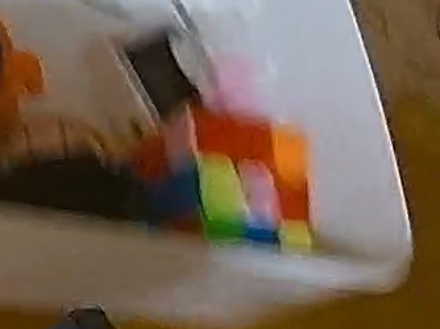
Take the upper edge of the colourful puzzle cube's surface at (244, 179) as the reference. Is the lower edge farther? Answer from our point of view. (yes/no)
no

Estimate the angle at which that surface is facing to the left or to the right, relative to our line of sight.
to the right by 42 degrees

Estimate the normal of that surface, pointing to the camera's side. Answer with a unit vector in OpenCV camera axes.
[0.62, -0.29, -0.73]

